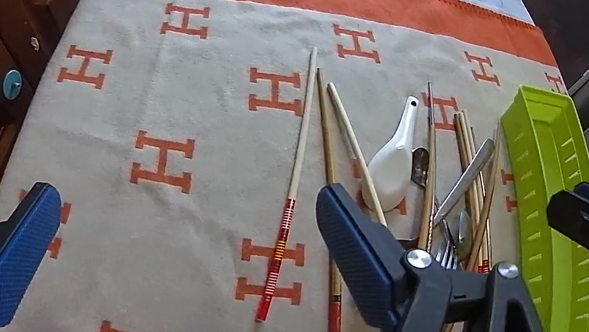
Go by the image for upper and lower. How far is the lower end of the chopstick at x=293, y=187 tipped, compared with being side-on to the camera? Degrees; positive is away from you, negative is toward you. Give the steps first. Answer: Ends: lower x=259, y=322; upper x=315, y=47
Axis, upper to lower (right, down, forward): (-0.16, 0.90, -0.39)
Result: -23
